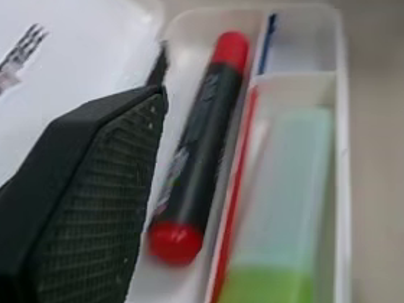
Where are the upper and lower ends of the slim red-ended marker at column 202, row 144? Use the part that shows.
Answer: column 236, row 31 and column 167, row 263
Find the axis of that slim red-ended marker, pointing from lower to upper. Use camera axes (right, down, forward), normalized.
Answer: [0.19, -0.66, 0.72]
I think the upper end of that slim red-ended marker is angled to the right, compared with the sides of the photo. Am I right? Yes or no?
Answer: yes
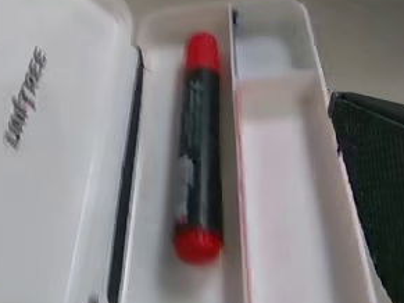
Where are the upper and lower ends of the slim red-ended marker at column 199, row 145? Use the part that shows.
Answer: column 201, row 32 and column 198, row 264
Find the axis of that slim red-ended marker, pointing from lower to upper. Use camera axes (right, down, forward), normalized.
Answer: [0.01, -0.75, 0.66]
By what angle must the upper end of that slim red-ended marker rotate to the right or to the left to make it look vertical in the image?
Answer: turn it left by 1 degree
